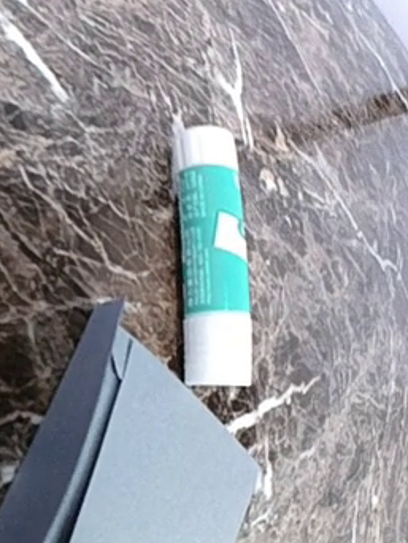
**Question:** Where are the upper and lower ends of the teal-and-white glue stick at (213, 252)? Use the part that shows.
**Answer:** (197, 121) and (218, 385)

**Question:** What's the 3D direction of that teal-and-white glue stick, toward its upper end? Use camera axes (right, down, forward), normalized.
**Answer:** (-0.05, -0.97, 0.23)

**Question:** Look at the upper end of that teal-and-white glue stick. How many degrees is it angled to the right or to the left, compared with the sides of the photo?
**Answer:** Left by 5°

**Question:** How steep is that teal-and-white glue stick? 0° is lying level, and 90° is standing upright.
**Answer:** 1°

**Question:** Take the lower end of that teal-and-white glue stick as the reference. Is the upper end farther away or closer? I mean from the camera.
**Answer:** Farther away

